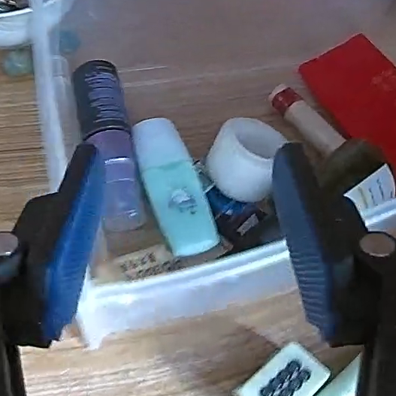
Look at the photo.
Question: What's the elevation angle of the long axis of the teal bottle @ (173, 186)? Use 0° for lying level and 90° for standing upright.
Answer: 1 deg

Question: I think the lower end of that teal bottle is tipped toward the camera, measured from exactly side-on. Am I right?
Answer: yes

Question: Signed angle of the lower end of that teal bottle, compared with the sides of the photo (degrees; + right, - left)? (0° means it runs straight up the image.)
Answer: 20

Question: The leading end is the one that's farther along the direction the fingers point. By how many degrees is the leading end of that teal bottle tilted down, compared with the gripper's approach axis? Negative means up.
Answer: -31

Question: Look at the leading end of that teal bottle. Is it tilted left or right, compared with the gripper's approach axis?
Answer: left

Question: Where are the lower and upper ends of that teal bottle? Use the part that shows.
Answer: (199, 255) and (149, 118)

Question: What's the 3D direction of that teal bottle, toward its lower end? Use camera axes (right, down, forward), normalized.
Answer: [0.33, 0.86, -0.39]

